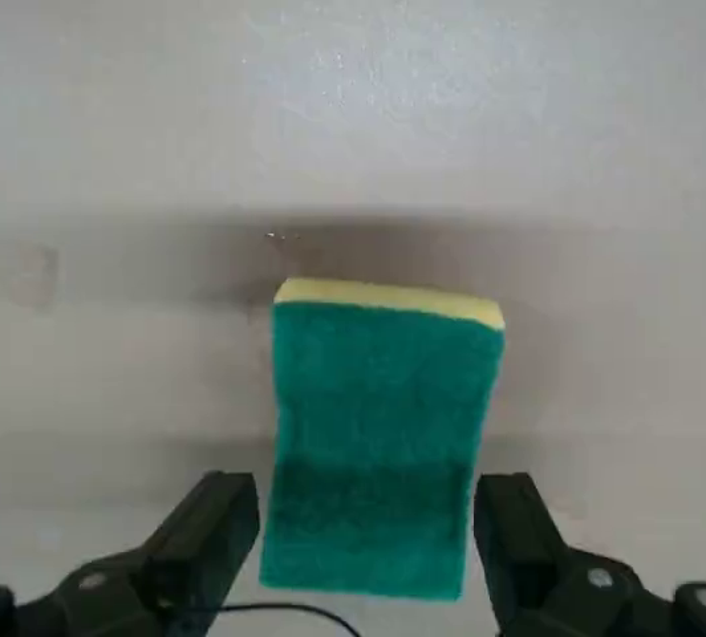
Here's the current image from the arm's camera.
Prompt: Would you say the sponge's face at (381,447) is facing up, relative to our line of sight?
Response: No

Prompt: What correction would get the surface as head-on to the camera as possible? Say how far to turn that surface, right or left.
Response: 0°

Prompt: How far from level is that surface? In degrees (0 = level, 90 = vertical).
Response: 1°

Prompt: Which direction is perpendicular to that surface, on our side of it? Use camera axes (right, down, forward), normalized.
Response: (-0.05, 0.28, -0.96)

